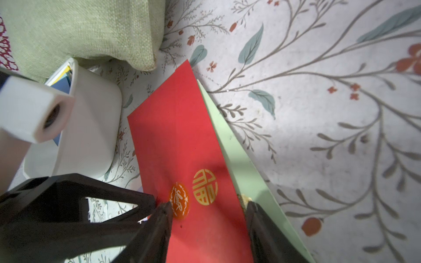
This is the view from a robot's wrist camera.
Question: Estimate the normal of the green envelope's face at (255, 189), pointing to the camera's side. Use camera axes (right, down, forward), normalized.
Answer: x=-0.53, y=-0.14, z=-0.83

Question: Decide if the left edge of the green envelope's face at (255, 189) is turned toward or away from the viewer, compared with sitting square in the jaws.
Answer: Away.

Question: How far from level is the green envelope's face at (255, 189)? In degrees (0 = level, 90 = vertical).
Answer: 1°.

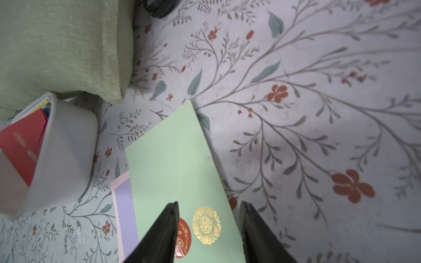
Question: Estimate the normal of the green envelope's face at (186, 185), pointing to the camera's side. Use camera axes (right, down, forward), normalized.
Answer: x=-0.45, y=-0.22, z=-0.86

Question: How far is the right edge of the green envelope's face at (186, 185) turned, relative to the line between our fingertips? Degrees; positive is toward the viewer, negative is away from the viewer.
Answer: 27

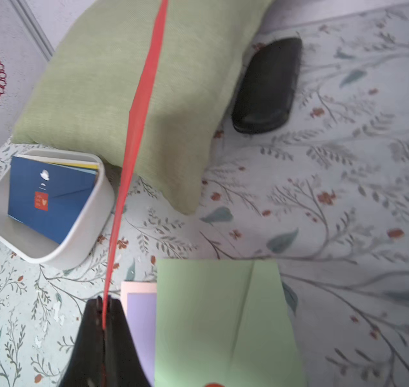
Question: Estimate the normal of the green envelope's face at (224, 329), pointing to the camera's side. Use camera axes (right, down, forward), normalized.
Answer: x=-0.12, y=-0.55, z=-0.83

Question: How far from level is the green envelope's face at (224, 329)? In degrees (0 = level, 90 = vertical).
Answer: 0°.

